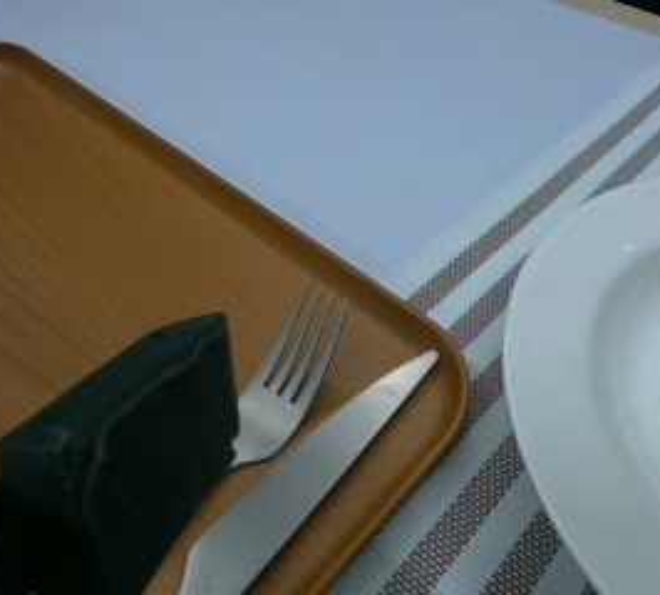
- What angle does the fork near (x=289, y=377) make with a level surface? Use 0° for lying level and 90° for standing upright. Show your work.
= Ends: upper (x=332, y=290); lower (x=242, y=471)
Axis, lower to upper (right, down, forward): x=0.39, y=-0.81, z=0.44
Up: x=-0.11, y=-0.67, z=-0.74
Result: 10°.
